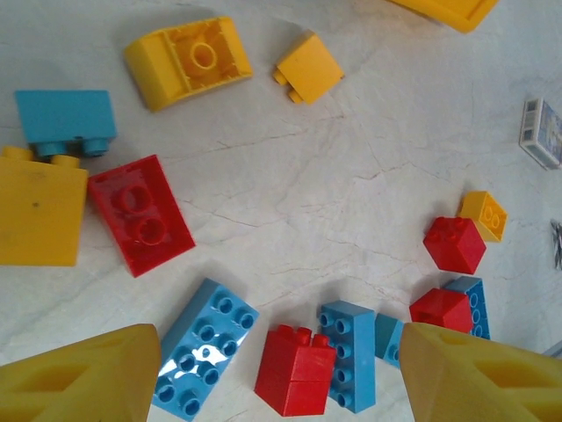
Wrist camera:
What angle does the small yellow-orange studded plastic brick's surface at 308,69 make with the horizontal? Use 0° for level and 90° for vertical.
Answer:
43°
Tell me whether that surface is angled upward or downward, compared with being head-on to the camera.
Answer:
down
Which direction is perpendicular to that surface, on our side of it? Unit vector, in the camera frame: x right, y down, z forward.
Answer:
x=0.04, y=0.53, z=-0.84
